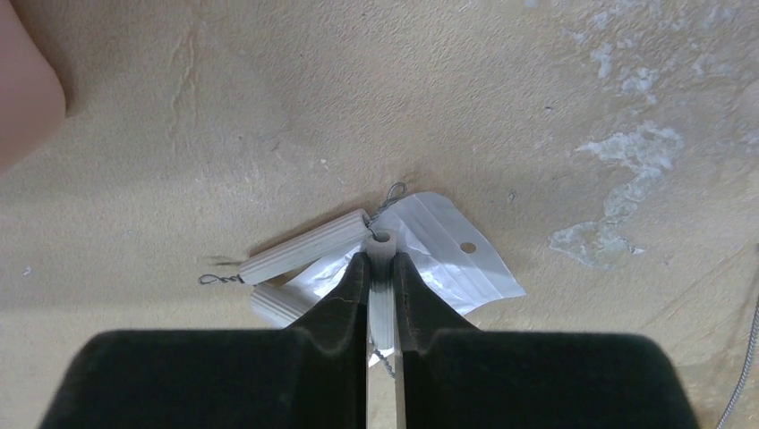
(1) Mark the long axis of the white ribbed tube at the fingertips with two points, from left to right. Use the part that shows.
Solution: <241, 278> and <369, 219>
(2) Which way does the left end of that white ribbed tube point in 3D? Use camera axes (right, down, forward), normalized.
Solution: (-0.87, 0.40, 0.29)
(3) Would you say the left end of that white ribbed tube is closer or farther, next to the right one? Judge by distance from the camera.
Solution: farther
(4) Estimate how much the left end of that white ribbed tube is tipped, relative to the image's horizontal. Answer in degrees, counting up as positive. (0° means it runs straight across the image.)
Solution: -25
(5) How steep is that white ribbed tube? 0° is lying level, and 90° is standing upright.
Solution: 0 deg
